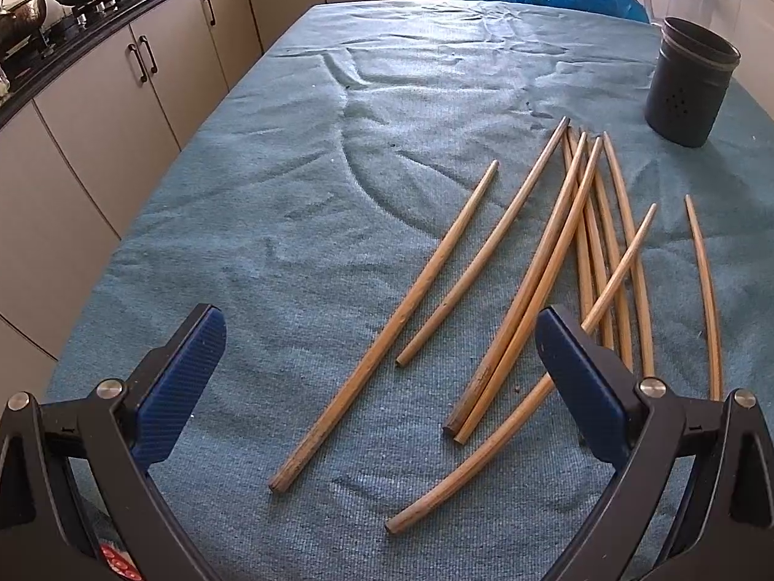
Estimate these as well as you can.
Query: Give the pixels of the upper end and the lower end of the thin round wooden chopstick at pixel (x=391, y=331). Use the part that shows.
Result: (x=497, y=160) and (x=272, y=490)
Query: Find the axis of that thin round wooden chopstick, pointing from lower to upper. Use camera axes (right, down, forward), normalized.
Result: (0.52, -0.73, 0.44)
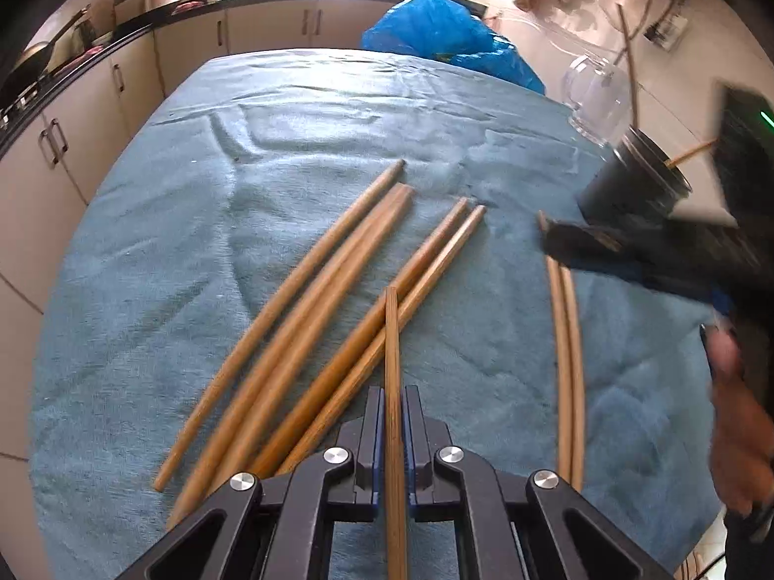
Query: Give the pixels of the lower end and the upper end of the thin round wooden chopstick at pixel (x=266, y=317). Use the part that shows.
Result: (x=157, y=490) and (x=405, y=161)
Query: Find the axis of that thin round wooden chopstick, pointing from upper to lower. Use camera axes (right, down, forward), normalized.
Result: (-0.46, 0.71, -0.53)
